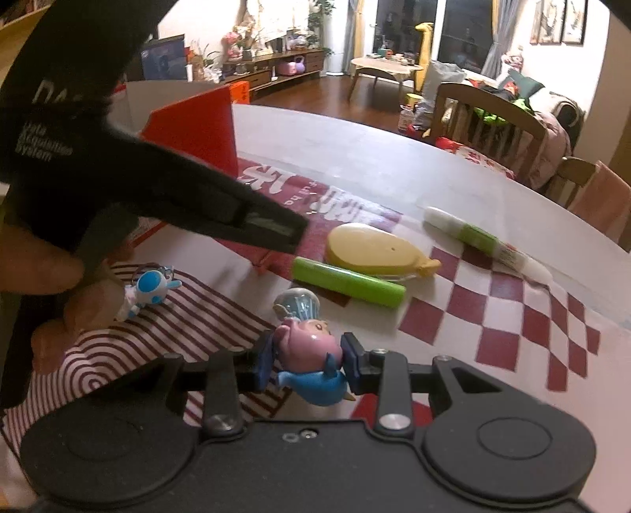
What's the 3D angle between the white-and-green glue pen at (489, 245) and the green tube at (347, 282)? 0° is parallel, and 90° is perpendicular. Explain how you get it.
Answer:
Ends: left (424, 211); right (552, 282)
Axis, right to left (right, down, forward): x=-0.75, y=-0.45, z=0.48
Other ends: right (403, 300); left (292, 265)
Other axis, left to right: x=0.94, y=0.28, z=-0.18
Result: 22°
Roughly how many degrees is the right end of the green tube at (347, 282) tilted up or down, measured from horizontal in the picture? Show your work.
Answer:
Ends: right (403, 300); left (292, 265)
Result: down by 17°
